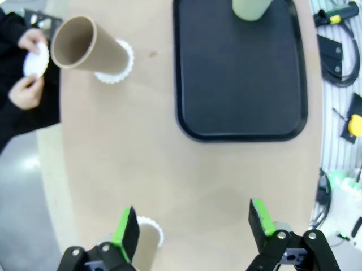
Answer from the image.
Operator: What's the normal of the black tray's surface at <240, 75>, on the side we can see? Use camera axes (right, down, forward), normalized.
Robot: x=-0.13, y=0.10, z=-0.99
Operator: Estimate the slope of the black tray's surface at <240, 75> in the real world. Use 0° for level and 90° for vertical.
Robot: 1 deg
